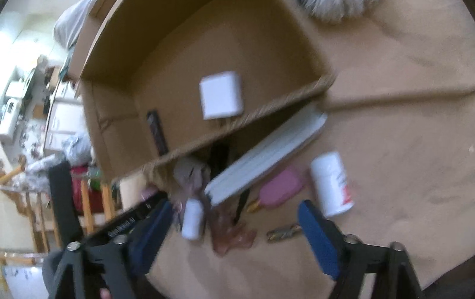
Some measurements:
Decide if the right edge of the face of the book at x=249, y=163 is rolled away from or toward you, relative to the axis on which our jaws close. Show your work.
Normal (right, down, forward): x=-0.45, y=0.04, z=-0.89
Line between the fingertips: x=1.00, y=0.00, z=0.01
Result: Toward me
